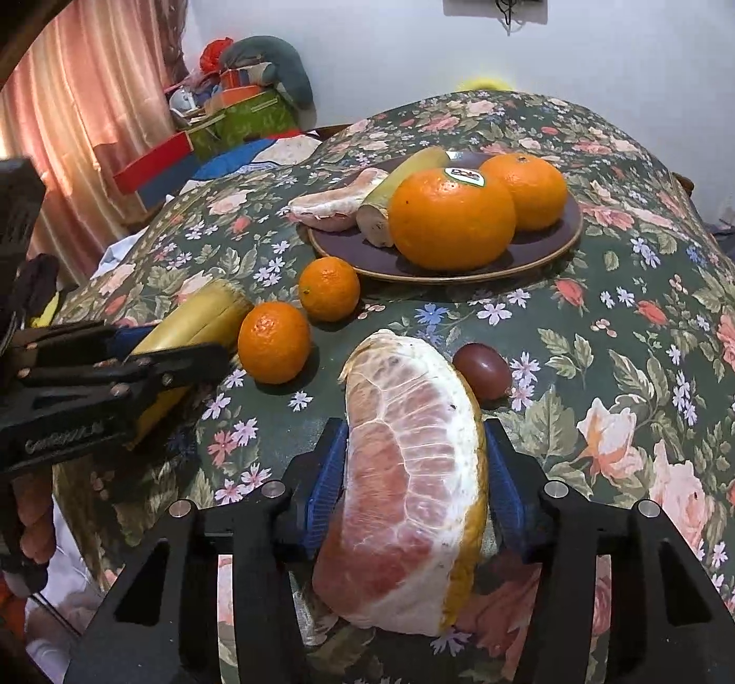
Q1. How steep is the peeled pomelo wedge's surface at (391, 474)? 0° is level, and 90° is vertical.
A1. 18°.

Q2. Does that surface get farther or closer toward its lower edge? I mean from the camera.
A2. Closer.

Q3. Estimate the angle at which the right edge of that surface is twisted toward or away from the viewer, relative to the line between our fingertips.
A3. Toward by 21°.

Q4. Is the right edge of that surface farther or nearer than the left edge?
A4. Nearer.

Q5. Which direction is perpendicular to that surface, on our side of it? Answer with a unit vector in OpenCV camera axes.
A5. x=-0.44, y=-0.62, z=-0.65

